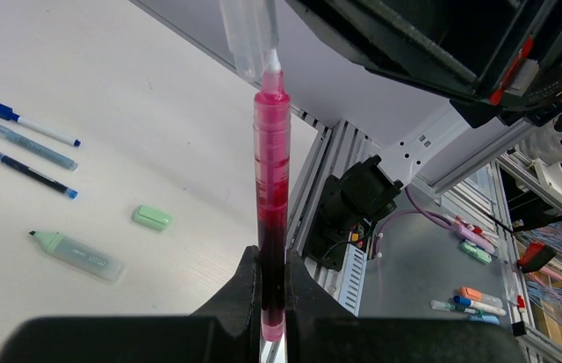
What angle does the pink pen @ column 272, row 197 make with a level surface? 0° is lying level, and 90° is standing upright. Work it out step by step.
Ends: upper column 272, row 49; lower column 273, row 340
Axis, lower to upper (right, down, forward): x=0.01, y=-0.85, z=-0.53
Up: x=0.47, y=-0.57, z=-0.67
Result: 58 degrees
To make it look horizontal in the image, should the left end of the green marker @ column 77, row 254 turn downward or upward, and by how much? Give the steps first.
Ends: left column 28, row 233; right column 120, row 274
Result: turn it down by 24 degrees
